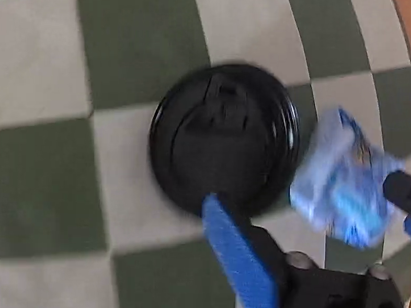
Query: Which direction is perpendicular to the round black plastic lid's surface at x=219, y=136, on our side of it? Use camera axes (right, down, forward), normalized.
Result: [0.33, 0.09, -0.94]
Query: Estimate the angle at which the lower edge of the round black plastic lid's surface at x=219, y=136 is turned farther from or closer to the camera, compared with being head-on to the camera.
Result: Farther from the camera by 2°.
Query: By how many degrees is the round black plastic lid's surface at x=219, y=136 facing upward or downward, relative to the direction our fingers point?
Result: Upward by 19°.
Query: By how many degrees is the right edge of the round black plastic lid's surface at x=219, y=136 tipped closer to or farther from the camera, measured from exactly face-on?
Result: Farther from the camera by 22°.
